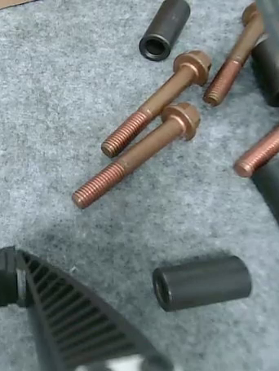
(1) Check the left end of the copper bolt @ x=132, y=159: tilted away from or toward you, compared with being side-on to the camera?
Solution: Toward me
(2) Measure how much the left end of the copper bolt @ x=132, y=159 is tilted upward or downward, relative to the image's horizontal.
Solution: 38° downward
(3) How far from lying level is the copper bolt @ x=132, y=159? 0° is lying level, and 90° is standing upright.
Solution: 4°
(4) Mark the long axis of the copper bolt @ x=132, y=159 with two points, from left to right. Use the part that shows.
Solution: x=75, y=203 and x=196, y=109
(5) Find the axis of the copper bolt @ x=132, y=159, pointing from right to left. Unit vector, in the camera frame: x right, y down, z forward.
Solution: [-0.71, 0.59, -0.37]
